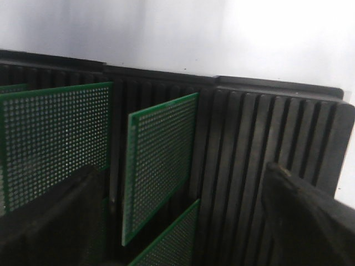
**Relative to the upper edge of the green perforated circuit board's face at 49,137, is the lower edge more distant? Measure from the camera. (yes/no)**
Yes

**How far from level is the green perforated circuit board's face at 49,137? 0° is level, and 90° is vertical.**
68°

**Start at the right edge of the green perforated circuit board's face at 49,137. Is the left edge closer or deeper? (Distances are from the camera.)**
Closer

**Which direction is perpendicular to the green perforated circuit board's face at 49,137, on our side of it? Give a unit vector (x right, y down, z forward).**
x=0.89, y=0.20, z=-0.40

